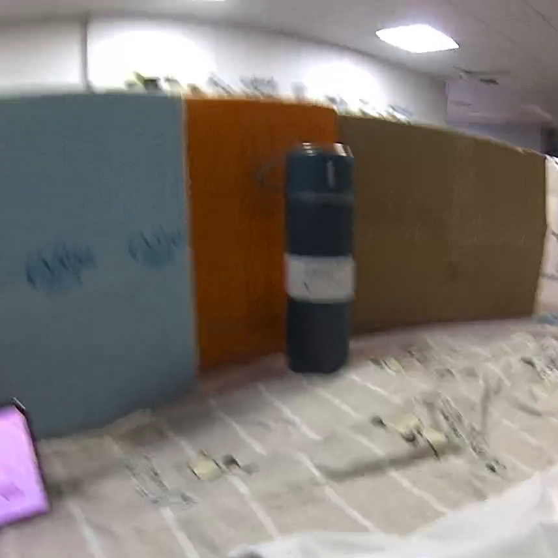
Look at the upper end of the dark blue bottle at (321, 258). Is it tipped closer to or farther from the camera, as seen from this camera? closer to the camera
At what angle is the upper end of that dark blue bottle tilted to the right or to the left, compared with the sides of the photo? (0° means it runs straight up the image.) 0 degrees
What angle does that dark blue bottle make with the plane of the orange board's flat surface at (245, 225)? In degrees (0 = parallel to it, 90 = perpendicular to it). 1 degree
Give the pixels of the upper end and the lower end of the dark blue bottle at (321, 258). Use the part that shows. (320, 144) and (320, 373)
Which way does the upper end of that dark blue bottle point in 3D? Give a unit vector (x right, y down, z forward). x=-0.02, y=-0.98, z=-0.18
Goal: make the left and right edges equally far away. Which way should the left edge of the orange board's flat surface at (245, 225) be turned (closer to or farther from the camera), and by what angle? turn it farther from the camera by 28 degrees
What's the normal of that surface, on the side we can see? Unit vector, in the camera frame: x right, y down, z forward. x=0.53, y=0.13, z=-0.84
